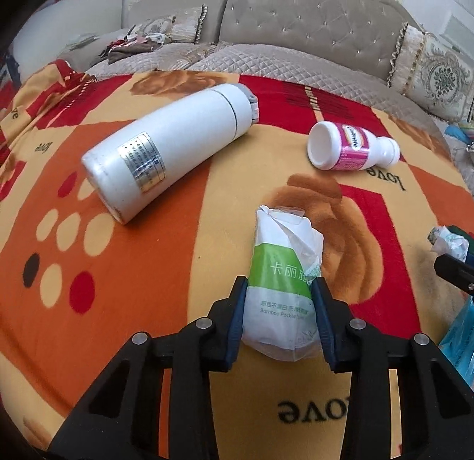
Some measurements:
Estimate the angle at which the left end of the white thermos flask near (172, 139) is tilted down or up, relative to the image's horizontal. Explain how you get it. Ends: left (99, 196); right (255, 97)
Result: 32 degrees down
